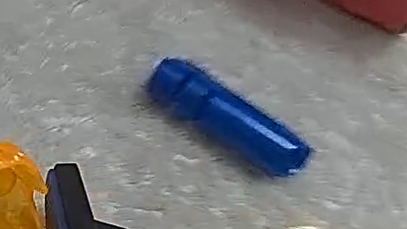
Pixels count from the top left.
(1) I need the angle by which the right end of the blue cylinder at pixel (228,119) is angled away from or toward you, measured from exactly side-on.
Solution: 1 degree toward.
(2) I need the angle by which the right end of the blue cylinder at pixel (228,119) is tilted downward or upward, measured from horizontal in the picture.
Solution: 32 degrees down.
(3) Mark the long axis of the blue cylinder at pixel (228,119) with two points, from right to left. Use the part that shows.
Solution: (303,167) and (152,71)
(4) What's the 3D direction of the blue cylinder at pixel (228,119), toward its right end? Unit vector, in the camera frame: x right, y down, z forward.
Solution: (0.85, 0.53, -0.06)
